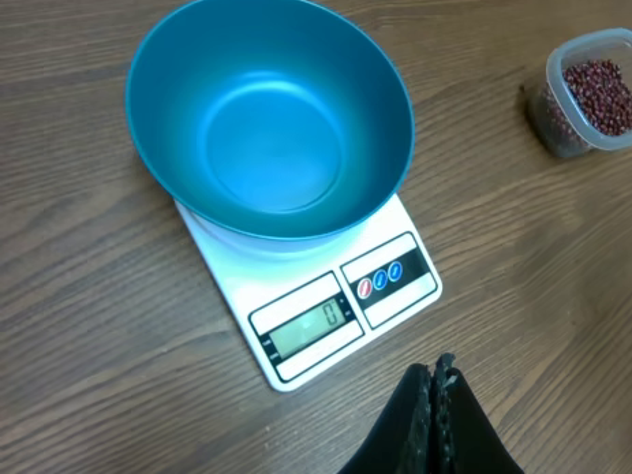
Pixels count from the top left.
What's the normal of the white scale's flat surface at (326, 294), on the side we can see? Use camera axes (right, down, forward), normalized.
[0.21, -0.15, -0.97]
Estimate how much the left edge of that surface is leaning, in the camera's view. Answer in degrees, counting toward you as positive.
13
